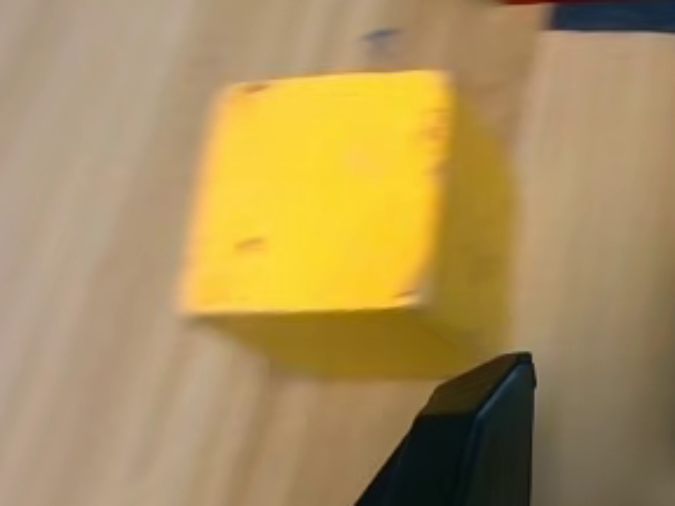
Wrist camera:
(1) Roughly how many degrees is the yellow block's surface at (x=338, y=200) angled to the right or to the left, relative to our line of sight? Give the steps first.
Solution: Normal (right, down, forward): [-0.40, -0.37, -0.84]
Result: 26° to the left
